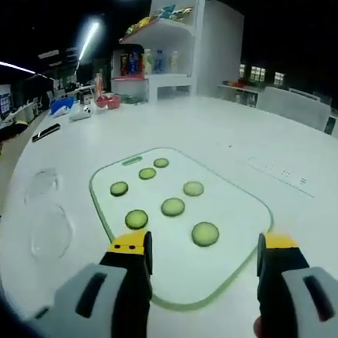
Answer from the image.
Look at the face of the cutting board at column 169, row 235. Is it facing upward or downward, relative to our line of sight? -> Upward
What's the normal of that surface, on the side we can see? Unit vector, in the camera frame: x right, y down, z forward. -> [-0.05, -0.82, -0.57]
